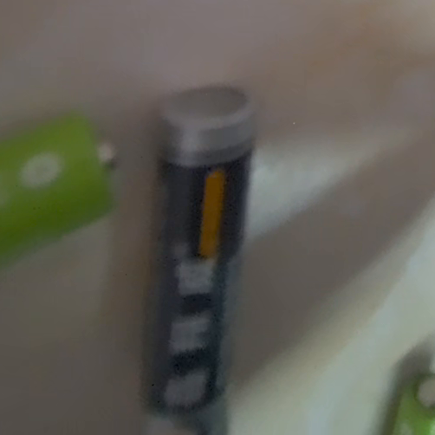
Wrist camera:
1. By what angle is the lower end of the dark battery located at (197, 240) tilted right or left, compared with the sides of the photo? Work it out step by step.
Ends: lower (175, 427); upper (215, 86)
Result: left by 7 degrees
